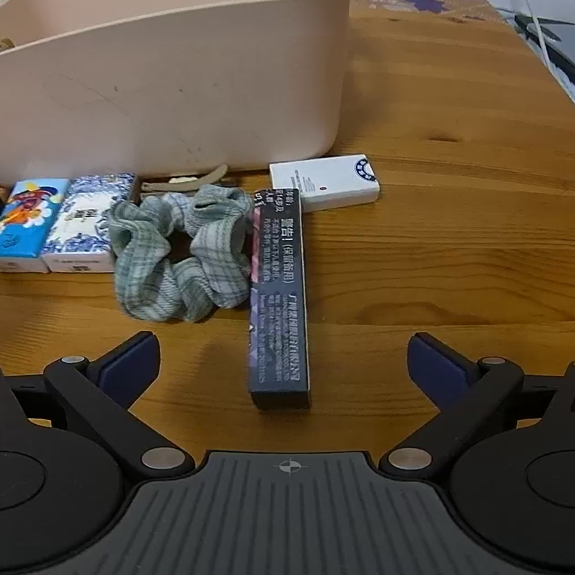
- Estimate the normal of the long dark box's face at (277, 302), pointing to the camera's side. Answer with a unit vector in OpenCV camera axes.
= [-0.04, -0.53, -0.85]
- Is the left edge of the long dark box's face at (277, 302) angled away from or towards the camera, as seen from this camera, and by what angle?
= Away by 4°
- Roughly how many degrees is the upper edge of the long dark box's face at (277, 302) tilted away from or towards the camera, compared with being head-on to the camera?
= Away by 30°
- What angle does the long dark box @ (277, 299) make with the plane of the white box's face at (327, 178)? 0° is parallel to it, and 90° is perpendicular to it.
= 3°
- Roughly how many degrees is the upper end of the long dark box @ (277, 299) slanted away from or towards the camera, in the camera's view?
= Away by 33°
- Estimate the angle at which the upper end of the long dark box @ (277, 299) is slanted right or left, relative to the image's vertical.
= Left by 1°
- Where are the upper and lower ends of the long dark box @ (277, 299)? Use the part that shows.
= (276, 188) and (279, 408)
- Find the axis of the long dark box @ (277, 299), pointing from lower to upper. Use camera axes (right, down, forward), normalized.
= [-0.03, -0.84, 0.53]
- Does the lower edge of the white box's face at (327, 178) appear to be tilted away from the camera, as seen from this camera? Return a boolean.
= False
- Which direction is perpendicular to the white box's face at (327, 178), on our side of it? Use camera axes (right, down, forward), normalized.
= [-0.03, -0.49, -0.87]
